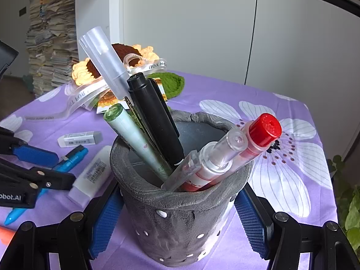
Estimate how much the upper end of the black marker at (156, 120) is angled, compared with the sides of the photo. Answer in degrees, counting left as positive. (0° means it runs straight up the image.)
26
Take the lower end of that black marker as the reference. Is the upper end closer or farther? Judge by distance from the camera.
closer
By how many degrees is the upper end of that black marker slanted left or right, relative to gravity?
left by 23°
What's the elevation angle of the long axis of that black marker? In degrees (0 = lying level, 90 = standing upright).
64°
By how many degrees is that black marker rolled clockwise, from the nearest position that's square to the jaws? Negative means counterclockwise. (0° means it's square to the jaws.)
-22
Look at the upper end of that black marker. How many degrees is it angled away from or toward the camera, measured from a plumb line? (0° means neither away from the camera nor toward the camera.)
away by 12°
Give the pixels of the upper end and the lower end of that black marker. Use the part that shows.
(135, 74) and (178, 165)
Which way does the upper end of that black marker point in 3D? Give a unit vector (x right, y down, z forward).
[-0.37, -0.82, -0.43]
